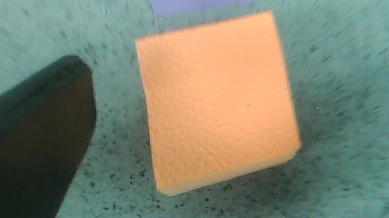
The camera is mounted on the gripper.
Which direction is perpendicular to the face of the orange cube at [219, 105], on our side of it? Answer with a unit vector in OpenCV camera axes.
[-0.05, -0.17, -0.98]
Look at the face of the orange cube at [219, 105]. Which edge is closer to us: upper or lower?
Lower.
